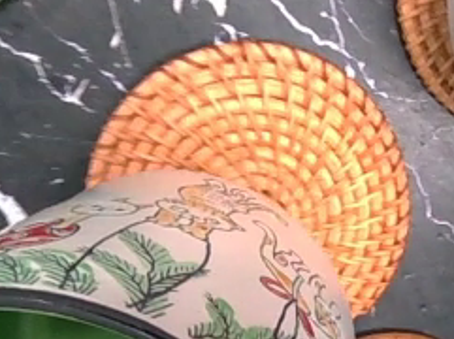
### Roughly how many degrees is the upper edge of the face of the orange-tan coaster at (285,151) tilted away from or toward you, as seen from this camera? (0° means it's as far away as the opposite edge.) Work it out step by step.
Normal (right, down, forward): x=0.06, y=0.22, z=-0.97
Result: 12 degrees toward me

